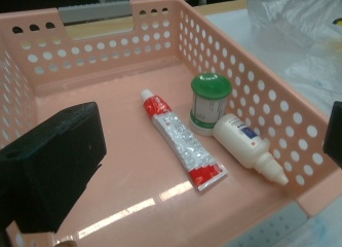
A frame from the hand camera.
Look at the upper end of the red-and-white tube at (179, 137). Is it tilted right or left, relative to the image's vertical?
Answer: left
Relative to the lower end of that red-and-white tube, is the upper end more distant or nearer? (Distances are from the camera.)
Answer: more distant
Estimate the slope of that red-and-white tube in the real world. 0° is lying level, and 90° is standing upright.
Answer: 7°
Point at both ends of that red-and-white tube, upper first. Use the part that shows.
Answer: (143, 90) and (214, 184)
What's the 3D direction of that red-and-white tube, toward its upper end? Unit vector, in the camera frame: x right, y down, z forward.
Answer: x=-0.52, y=-0.69, z=0.50
